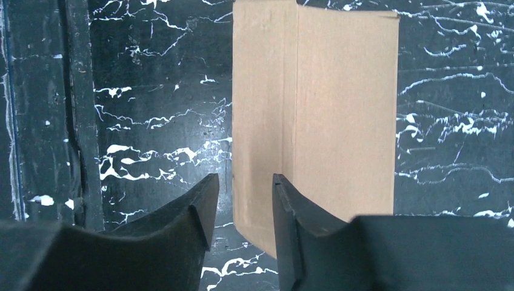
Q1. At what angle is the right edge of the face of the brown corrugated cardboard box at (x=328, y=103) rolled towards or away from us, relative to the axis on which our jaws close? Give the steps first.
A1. Normal (right, down, forward): (0.22, 0.01, -0.98)
Line between the fingertips: (1.00, -0.01, 0.01)
Result: 12 degrees away from us

